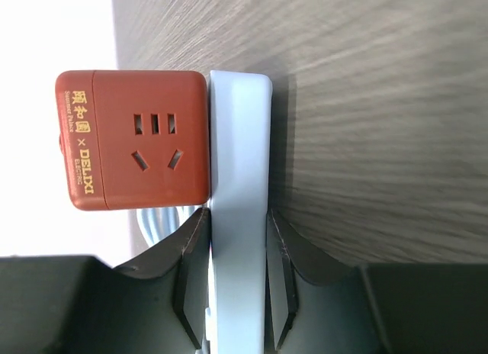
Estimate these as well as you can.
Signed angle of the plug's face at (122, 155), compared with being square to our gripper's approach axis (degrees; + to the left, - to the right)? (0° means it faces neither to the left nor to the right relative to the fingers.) -14
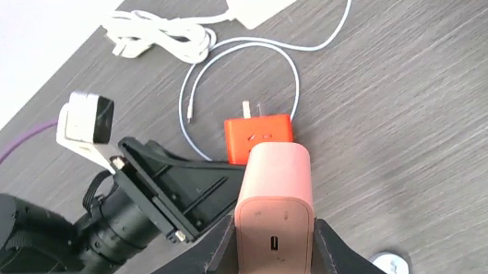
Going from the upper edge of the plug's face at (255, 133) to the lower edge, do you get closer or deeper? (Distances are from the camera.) closer
